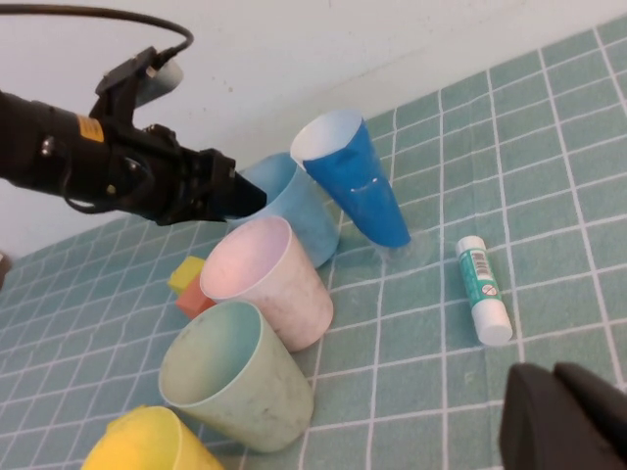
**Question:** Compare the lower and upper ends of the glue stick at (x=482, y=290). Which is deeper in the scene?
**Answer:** the upper end

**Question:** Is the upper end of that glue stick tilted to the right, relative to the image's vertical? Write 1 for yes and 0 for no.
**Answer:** 0

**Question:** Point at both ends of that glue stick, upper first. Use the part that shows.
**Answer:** (x=466, y=236) and (x=498, y=345)

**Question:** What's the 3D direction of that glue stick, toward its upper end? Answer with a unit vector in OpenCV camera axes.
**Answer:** [-0.01, -0.68, 0.74]

